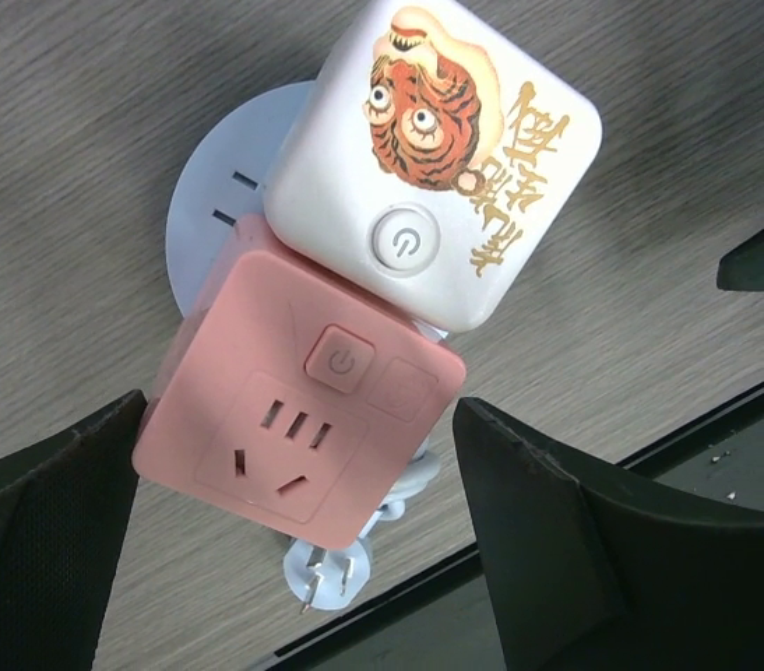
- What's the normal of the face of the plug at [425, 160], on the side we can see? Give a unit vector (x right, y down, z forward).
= x=0.22, y=0.32, z=-0.92
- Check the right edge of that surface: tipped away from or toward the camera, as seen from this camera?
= away
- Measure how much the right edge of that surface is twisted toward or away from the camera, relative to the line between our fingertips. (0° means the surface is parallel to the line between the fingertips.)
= away by 6 degrees
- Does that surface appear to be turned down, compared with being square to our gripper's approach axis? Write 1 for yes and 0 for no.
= 0
